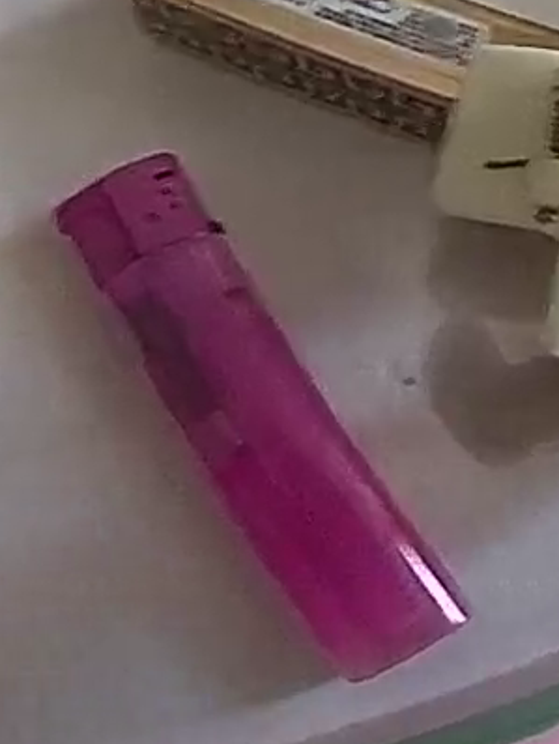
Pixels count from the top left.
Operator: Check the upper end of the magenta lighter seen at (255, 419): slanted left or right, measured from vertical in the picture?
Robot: left
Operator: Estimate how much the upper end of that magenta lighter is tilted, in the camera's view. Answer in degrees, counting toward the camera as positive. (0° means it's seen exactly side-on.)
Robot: -3
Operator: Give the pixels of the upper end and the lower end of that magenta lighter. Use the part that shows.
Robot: (122, 166) and (402, 661)
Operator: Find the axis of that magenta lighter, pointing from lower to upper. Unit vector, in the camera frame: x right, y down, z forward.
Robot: [-0.47, -0.88, 0.08]
